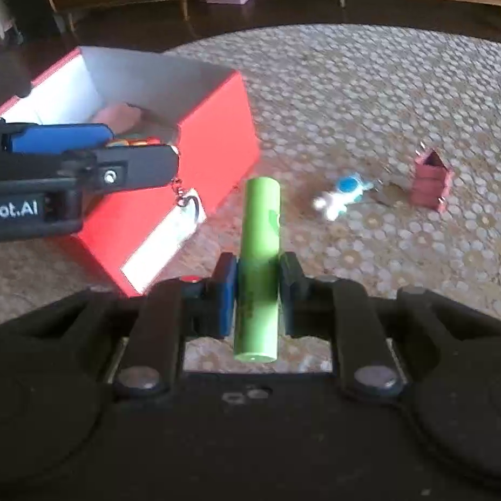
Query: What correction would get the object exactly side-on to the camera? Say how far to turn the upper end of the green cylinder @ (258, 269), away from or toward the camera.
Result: Turn it 26 deg toward the camera.
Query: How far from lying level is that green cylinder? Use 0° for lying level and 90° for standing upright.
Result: 5 deg.
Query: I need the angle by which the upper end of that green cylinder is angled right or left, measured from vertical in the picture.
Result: 4 deg right.
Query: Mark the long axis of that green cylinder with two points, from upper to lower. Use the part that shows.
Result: (265, 176) and (251, 361)
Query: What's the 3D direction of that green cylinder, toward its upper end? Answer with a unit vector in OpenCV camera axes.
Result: x=0.08, y=-0.89, z=0.46
